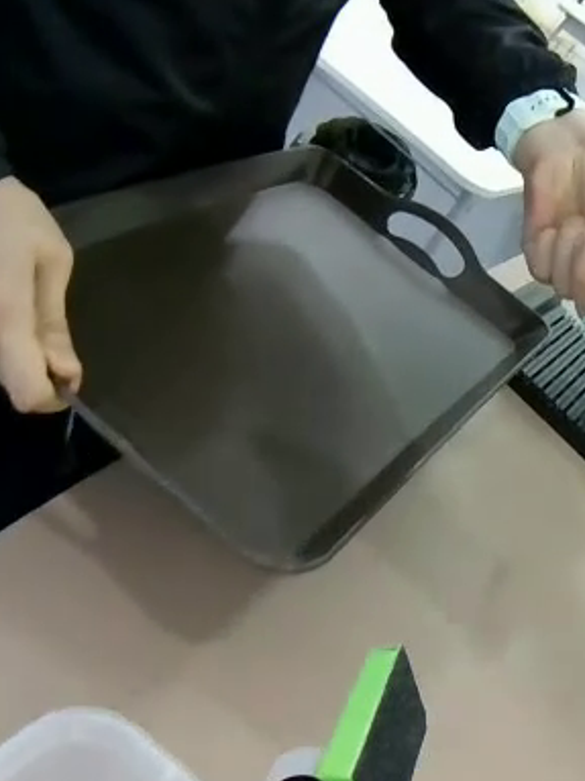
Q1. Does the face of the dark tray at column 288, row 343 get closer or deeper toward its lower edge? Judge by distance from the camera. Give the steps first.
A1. Normal (right, down, forward): x=0.39, y=-0.64, z=-0.66
Result: closer

